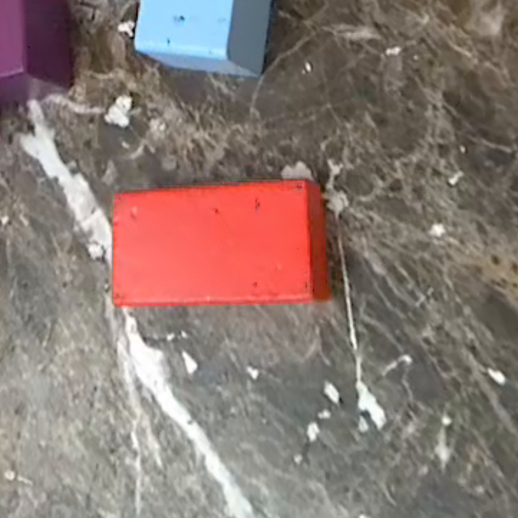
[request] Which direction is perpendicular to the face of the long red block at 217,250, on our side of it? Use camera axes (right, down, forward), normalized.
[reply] [-0.34, -0.03, -0.94]
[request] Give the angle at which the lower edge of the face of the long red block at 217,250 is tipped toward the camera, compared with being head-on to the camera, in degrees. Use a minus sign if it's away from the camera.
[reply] 2
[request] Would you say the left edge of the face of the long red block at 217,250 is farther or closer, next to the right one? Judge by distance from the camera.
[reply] Farther.
